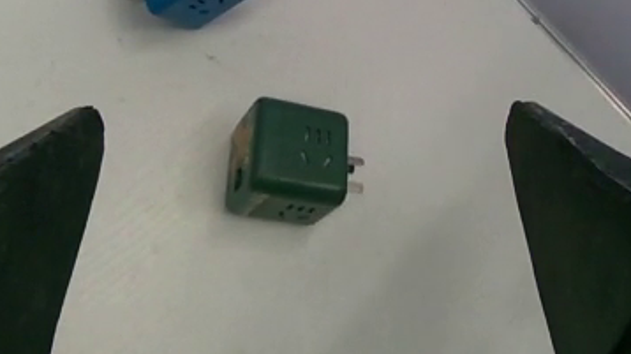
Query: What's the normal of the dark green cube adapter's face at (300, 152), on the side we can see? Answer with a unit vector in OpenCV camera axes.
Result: (0.37, -0.29, -0.88)
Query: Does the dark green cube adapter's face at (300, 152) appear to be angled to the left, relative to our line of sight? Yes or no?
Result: No.
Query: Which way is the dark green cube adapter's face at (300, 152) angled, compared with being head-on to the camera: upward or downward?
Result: Up.
